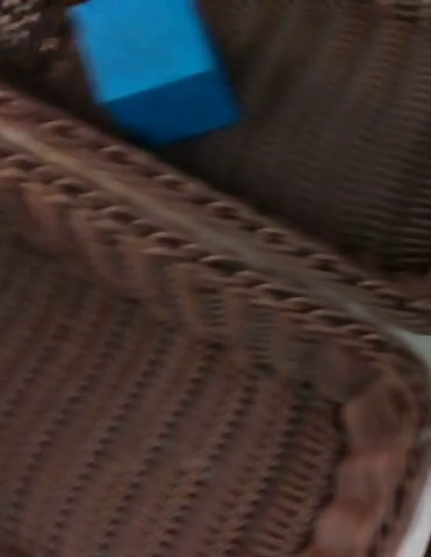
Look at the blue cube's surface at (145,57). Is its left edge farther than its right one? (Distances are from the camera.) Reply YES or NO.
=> YES
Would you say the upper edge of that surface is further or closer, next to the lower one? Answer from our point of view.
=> Further
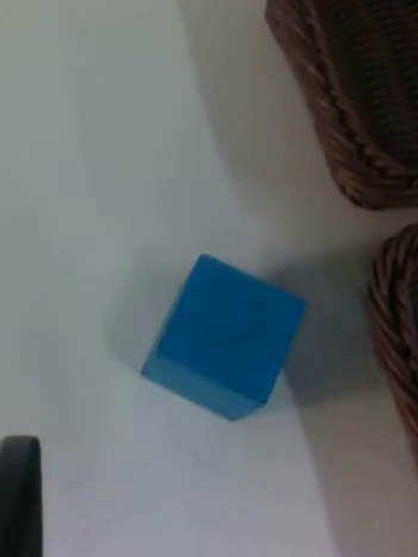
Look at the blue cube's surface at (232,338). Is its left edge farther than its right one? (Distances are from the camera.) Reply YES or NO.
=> NO
